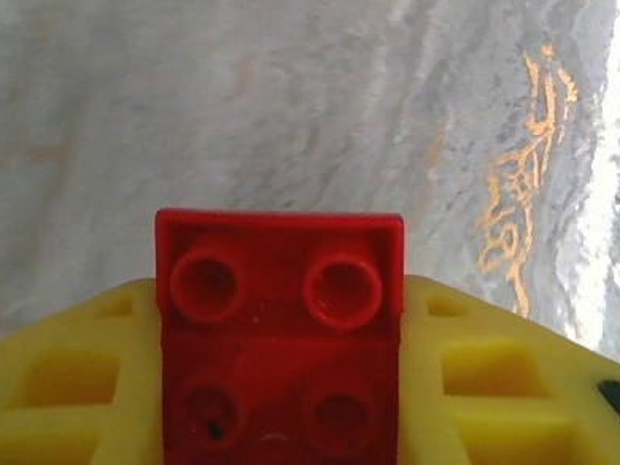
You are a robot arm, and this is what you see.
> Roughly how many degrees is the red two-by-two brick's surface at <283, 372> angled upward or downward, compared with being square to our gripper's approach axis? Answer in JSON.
{"direction": "up", "degrees": 31}
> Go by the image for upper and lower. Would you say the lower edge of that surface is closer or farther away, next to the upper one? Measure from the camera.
Farther away
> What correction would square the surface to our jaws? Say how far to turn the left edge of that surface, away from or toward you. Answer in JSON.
{"turn": "toward", "degrees": 4}
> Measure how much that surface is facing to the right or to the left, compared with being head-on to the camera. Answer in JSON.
{"direction": "left", "degrees": 3}
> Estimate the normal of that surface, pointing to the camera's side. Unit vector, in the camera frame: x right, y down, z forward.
x=-0.01, y=0.13, z=-0.99
